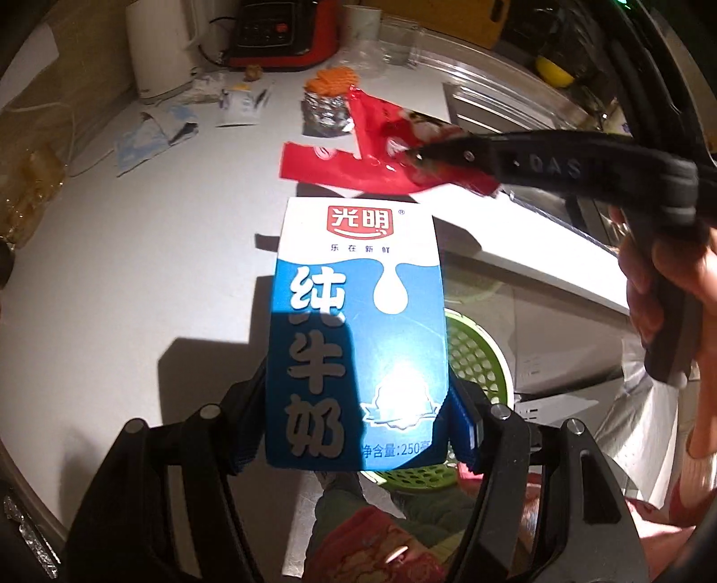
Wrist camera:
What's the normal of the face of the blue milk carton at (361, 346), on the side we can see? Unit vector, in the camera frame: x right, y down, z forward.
(0.08, -0.34, -0.94)
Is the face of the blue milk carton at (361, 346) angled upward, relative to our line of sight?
yes
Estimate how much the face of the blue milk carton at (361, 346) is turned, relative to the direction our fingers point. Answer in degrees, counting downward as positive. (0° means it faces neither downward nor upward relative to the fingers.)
-35
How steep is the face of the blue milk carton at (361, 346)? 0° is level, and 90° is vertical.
6°
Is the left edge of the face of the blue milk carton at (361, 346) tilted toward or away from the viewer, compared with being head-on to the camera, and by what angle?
toward by 5°
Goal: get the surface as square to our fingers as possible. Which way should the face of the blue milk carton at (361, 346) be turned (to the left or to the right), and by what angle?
turn it left by 3°
